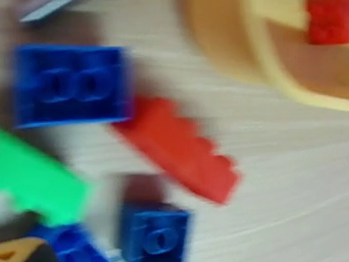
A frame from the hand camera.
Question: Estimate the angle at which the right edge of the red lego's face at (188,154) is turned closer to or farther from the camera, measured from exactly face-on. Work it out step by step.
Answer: Normal (right, down, forward): (0.53, 0.11, -0.84)
Result: 34 degrees farther from the camera

